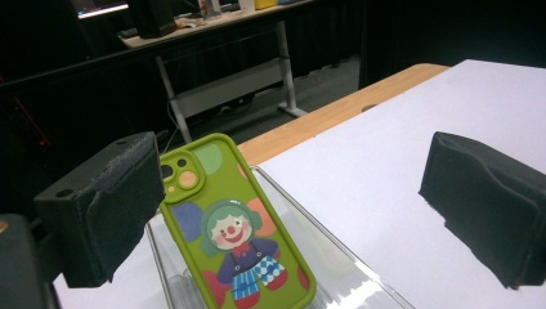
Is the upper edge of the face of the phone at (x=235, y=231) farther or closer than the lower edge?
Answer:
farther
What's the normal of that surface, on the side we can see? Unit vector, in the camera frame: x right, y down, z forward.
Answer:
x=0.18, y=-0.41, z=-0.89
